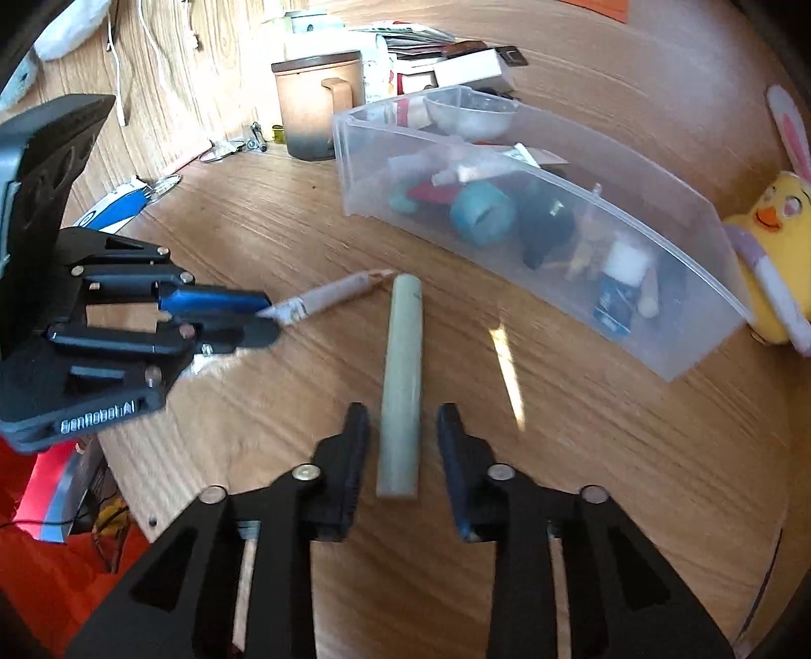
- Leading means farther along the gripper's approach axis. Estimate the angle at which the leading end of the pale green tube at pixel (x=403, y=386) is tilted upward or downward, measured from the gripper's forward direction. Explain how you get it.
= Ends: upper (x=407, y=274); lower (x=398, y=498)
Axis, lower to upper (right, down, forward): x=0.03, y=-0.85, z=0.53
Fingers: x=-0.02, y=-0.23, z=0.97
Result: up by 45°
